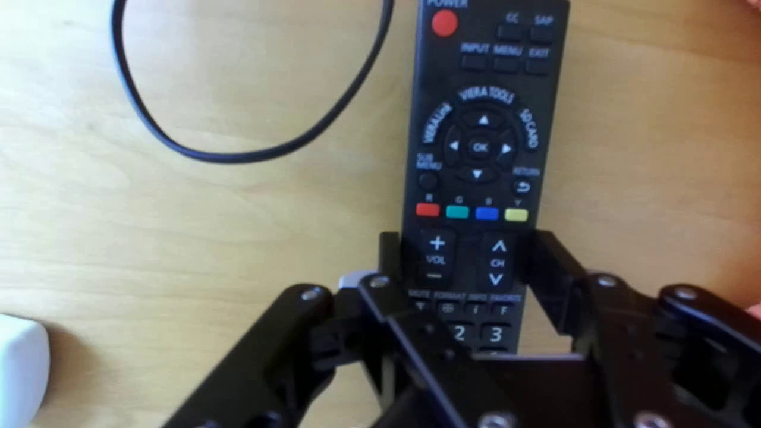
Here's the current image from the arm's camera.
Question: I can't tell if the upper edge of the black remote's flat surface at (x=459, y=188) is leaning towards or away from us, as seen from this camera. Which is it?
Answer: towards

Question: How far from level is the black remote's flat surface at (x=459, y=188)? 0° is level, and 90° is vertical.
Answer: 1°

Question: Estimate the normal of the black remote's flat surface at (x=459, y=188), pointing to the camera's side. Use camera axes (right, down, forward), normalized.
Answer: [-0.01, 0.25, -0.97]

